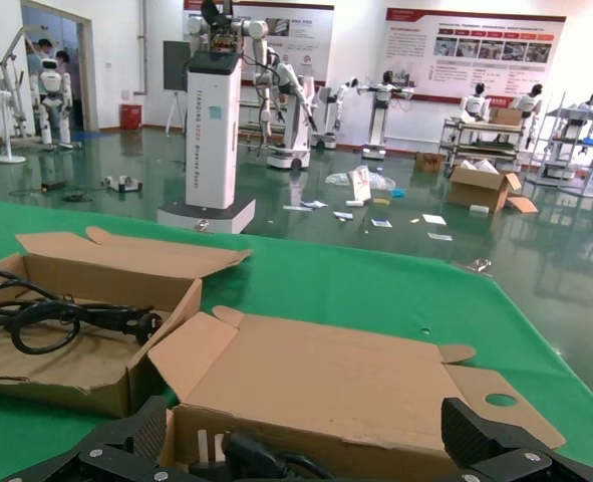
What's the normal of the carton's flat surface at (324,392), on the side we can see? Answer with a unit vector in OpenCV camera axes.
x=0.14, y=-0.98, z=-0.14

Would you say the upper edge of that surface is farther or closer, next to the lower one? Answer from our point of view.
Farther.

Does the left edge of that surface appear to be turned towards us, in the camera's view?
Yep.

